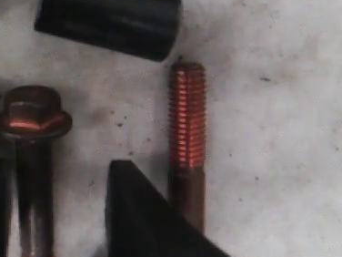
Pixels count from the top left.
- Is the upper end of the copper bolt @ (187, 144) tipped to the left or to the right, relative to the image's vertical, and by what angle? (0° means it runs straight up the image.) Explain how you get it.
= Ends: upper (188, 63); lower (187, 230)
Result: Right by 1°
